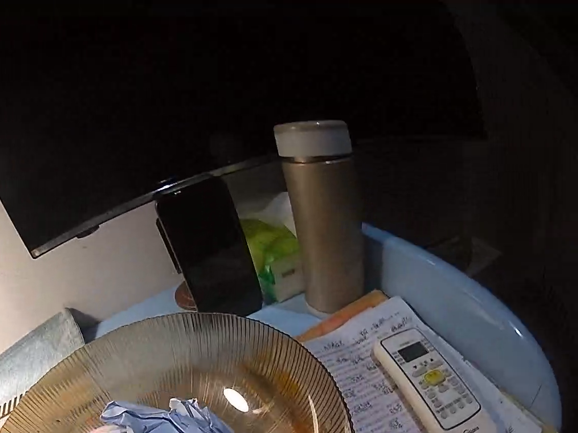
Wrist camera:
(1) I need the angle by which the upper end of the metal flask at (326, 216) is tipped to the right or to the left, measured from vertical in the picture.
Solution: left by 7 degrees
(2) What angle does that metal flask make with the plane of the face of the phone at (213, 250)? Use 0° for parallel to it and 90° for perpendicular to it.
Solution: 9 degrees
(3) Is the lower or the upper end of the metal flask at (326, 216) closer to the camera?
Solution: upper
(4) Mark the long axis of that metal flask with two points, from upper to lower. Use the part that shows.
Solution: (309, 121) and (333, 313)
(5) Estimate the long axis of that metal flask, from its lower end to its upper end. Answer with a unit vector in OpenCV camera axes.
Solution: (-0.14, -0.92, -0.36)
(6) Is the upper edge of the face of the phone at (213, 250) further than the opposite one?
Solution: no
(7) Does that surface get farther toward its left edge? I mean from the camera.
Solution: no
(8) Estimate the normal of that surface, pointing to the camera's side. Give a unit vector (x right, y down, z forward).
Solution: (0.51, 0.09, -0.85)
